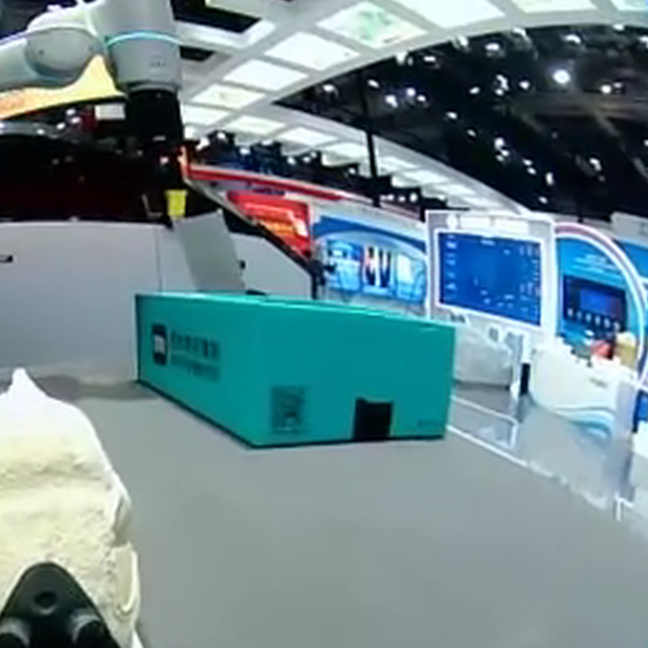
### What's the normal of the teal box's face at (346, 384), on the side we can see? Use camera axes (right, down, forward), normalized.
(0.62, 0.09, -0.78)

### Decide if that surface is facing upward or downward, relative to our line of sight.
Down

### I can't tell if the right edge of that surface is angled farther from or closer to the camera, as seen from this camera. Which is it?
Farther

